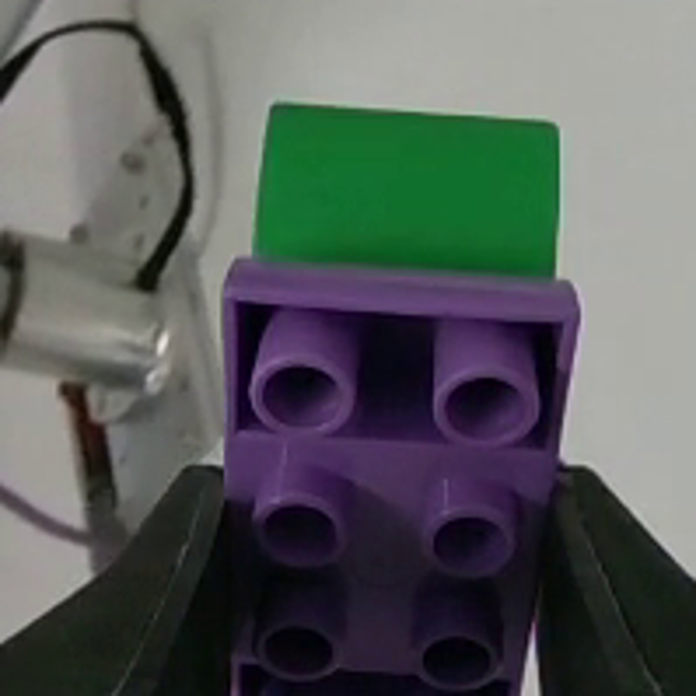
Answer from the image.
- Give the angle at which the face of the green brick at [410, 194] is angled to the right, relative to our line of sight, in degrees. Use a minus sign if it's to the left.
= 5
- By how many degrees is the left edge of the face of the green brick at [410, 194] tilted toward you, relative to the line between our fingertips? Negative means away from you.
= 4
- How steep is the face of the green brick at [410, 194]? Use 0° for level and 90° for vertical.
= 55°
